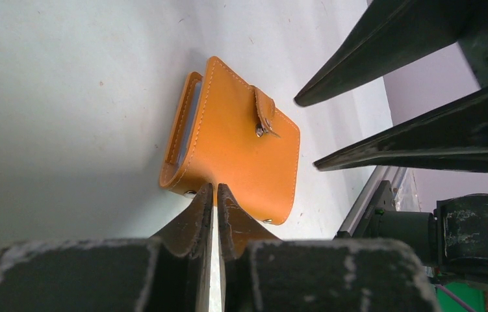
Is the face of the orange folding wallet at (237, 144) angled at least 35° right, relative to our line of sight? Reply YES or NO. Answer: YES
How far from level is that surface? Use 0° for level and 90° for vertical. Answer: 3°
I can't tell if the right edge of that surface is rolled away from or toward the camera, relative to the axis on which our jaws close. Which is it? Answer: away
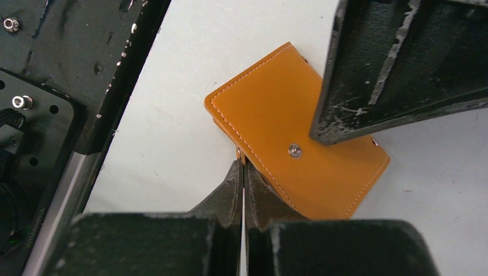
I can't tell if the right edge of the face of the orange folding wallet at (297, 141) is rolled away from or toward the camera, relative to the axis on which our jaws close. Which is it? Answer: away
